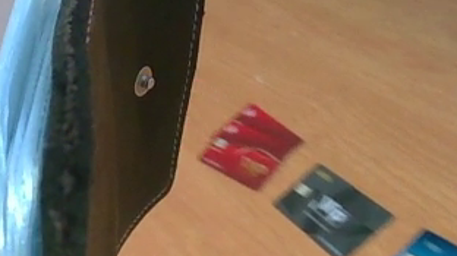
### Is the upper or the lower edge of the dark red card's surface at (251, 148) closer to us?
The lower edge.

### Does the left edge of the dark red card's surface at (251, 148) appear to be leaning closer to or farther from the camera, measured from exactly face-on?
Farther from the camera.

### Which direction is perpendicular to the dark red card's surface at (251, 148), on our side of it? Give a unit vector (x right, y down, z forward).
x=-0.43, y=-0.58, z=-0.70

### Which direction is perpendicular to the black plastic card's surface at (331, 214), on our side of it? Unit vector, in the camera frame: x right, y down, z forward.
x=-0.43, y=-0.57, z=-0.70

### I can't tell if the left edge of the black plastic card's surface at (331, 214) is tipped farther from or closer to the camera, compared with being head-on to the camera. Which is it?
Farther from the camera.

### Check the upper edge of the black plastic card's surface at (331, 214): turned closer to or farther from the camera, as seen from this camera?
Farther from the camera.

